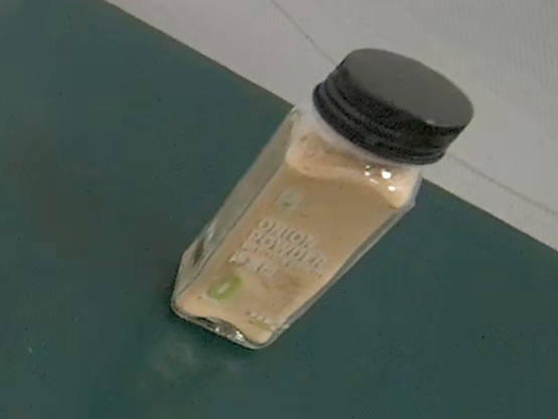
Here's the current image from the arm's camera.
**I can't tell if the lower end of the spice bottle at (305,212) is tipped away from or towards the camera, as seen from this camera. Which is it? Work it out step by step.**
Ends: lower (207,334); upper (423,64)
Axis, upper to lower (right, down, forward): x=-0.49, y=0.75, z=0.46
Result: Away.

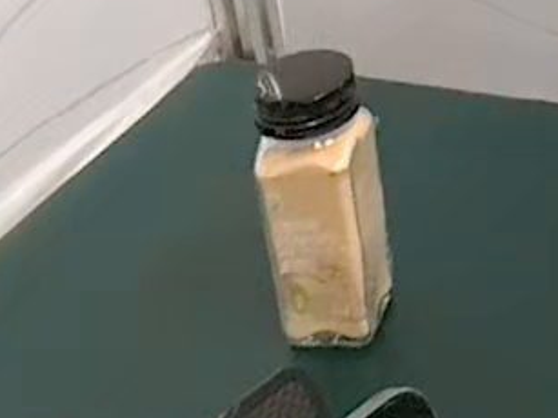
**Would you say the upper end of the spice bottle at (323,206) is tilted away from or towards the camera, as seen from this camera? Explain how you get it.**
Ends: upper (304,48); lower (341,351)
Axis, lower to upper (right, down, forward): x=-0.16, y=-0.87, z=-0.46
Result: Towards.

